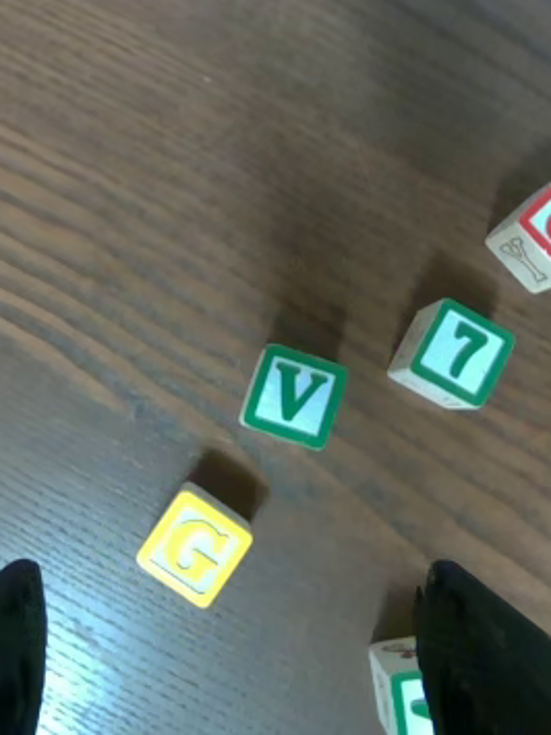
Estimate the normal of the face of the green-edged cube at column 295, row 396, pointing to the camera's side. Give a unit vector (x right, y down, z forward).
(0.08, -0.07, -0.99)
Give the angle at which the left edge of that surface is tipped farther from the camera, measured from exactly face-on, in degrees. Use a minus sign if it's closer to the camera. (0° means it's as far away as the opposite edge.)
-6
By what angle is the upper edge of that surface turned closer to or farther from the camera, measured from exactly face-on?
1 deg farther
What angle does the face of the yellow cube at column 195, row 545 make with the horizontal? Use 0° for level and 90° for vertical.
1 deg
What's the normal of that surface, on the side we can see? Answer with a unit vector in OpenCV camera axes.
(0.09, -0.08, -0.99)
